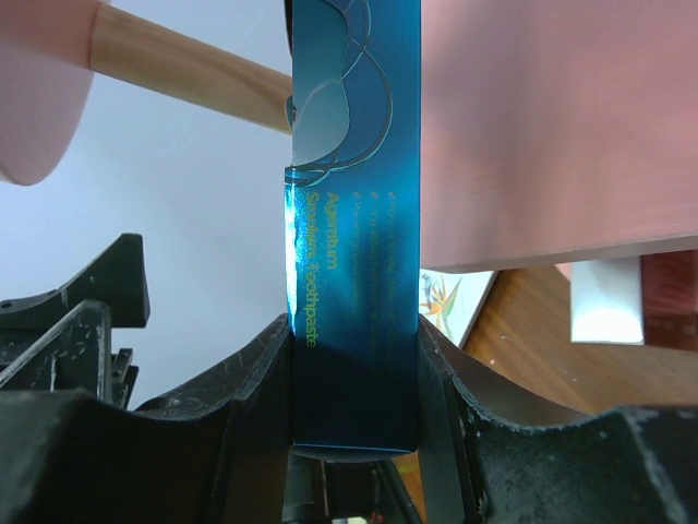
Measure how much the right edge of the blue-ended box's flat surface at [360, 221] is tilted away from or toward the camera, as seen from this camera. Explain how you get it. Normal (right, down, forward): (-0.05, -0.02, -1.00)
Result: 1 degree toward
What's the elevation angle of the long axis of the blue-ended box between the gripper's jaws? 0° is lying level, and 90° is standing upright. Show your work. Ends: upper [353, 0]; lower [357, 459]
Axis, lower to upper (right, down, forward): (-0.01, -1.00, 0.02)
Up: (-0.88, -0.17, -0.43)
Result: 10 degrees
